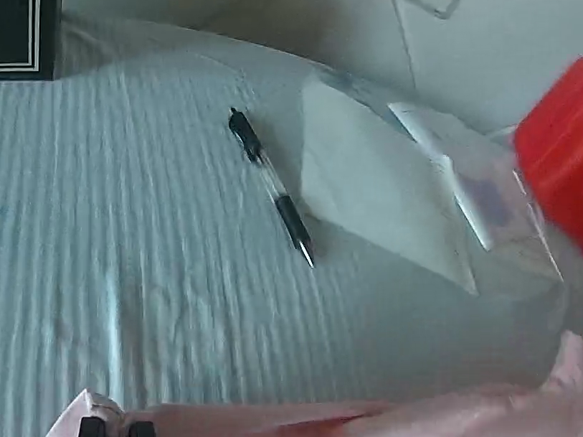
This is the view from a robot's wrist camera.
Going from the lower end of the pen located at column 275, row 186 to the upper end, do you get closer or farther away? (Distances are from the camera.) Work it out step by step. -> Ends: upper column 231, row 109; lower column 314, row 266
Axis, lower to upper (right, down, forward): x=-0.40, y=-0.81, z=0.42
Result: farther away
